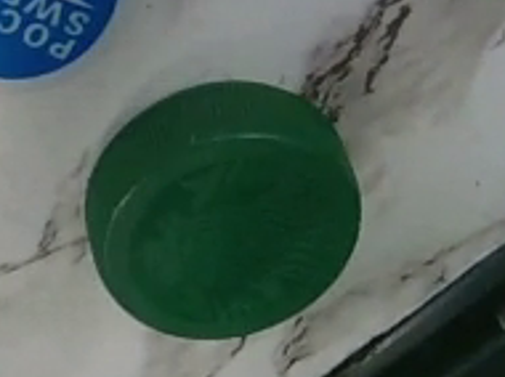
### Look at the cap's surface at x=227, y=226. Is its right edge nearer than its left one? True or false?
false

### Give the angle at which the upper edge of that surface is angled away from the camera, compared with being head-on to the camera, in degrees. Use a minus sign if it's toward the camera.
-35

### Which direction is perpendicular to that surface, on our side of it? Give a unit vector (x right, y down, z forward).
x=0.22, y=0.53, z=-0.82

